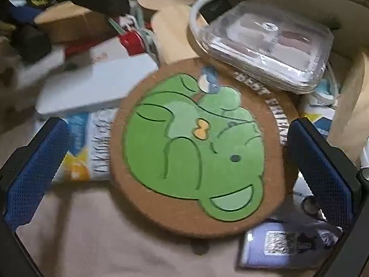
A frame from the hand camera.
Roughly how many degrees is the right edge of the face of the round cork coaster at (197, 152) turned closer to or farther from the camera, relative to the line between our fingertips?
4° closer

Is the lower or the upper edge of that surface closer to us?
lower

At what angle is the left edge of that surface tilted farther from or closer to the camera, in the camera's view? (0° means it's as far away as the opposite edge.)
1° farther

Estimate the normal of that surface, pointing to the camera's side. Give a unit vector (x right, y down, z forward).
(-0.06, -0.34, -0.94)

